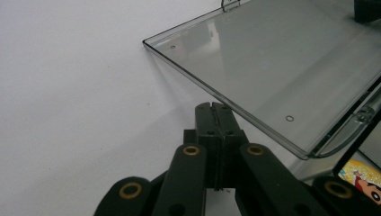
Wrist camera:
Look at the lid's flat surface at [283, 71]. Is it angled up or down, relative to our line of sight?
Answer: Up.
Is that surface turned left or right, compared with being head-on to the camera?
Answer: Right.
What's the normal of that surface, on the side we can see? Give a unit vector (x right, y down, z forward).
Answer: x=0.10, y=-0.49, z=-0.86
